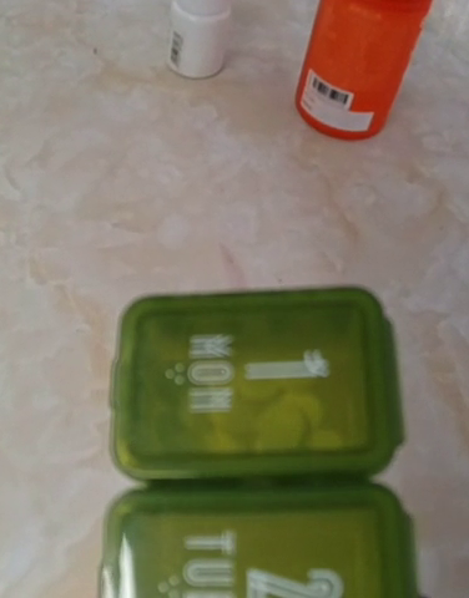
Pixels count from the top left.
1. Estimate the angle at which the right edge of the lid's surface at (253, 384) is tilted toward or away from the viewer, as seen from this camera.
Toward by 8 degrees.
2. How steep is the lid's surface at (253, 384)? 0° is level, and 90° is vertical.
19 degrees.
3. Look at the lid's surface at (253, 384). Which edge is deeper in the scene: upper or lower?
Upper.
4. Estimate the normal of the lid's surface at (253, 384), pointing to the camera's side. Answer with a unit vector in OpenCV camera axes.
x=-0.16, y=-0.40, z=-0.90
